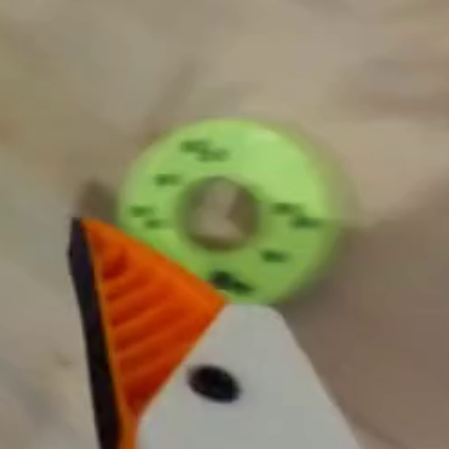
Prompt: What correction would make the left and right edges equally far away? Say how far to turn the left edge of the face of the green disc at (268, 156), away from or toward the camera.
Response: turn it 9° toward the camera

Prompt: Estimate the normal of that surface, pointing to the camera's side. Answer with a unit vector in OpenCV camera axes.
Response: (-0.21, 0.13, -0.97)

